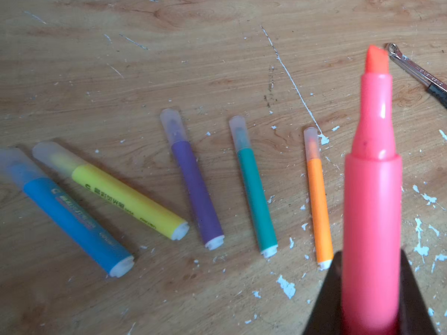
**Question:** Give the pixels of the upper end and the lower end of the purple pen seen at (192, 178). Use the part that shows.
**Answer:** (167, 108) and (217, 247)

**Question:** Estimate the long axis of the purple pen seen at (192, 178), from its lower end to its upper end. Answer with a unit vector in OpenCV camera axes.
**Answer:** [-0.35, -0.85, 0.38]

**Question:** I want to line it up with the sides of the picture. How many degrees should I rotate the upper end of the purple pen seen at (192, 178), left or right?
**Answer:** Turn it 20 degrees right.

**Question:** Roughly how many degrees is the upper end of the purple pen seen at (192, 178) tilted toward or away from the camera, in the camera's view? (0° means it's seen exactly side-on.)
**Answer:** 24 degrees away.

